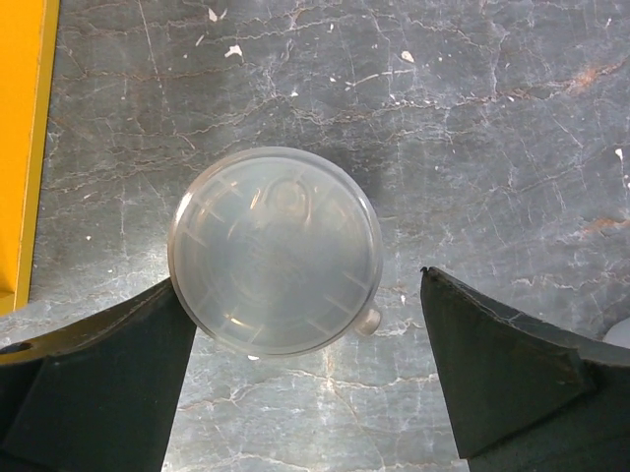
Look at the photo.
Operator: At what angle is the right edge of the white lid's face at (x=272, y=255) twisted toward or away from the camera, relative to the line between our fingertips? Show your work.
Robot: Normal (right, down, forward): x=0.04, y=0.12, z=-0.99
Line between the fingertips: x=1.00, y=0.00, z=0.01
Result: 2° away.
